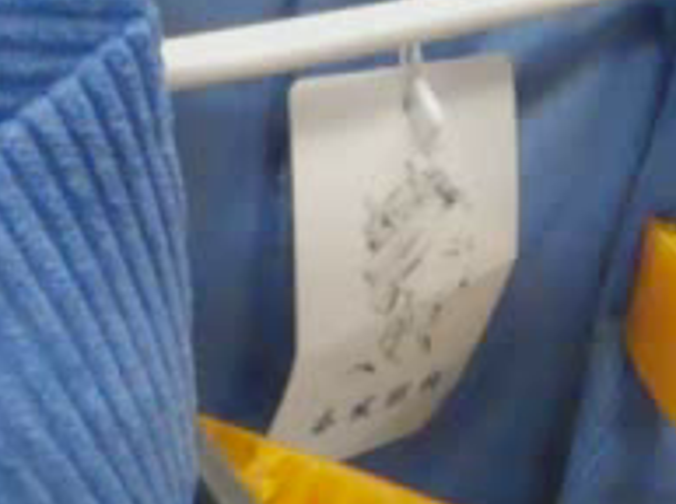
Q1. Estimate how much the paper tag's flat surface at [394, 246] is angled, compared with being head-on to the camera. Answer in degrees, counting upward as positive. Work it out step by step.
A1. Normal (right, down, forward): [0.53, 0.28, -0.80]
Result: -19

